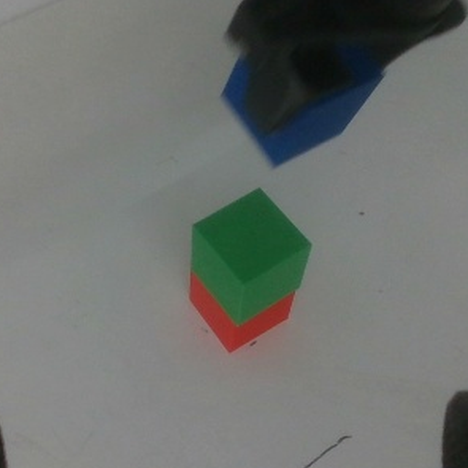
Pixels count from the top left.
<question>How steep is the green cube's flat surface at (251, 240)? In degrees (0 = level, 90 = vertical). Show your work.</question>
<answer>Normal (right, down, forward): x=0.02, y=-0.52, z=-0.85
Up: x=0.03, y=-0.57, z=-0.82
Result: 4°</answer>
